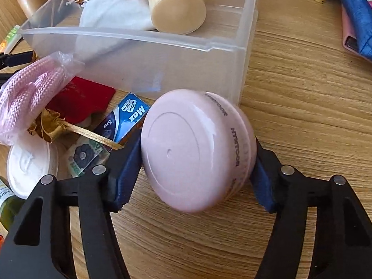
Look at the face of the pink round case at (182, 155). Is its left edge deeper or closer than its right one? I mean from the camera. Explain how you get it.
Normal (right, down, forward): [-0.65, 0.09, -0.75]
Result: deeper

